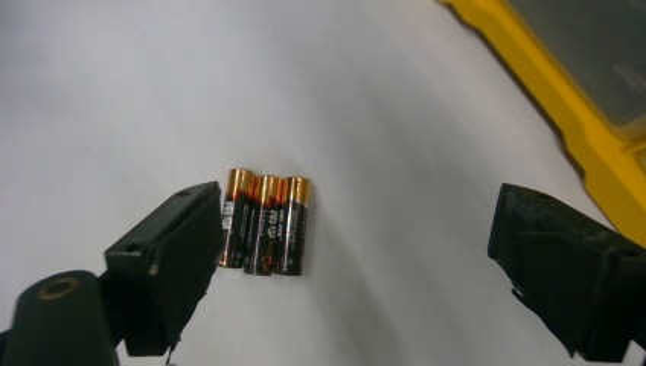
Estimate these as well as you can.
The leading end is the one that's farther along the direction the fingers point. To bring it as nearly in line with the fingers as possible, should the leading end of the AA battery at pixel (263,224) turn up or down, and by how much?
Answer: Turn it 60° down
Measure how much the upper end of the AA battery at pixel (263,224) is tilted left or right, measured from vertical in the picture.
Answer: 5° right
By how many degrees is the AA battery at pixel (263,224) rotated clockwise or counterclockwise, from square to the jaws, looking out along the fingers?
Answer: 3° clockwise
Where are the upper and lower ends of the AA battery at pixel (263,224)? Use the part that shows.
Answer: (267,175) and (258,274)
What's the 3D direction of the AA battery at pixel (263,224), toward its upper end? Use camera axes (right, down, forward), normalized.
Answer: (0.06, -0.98, 0.20)
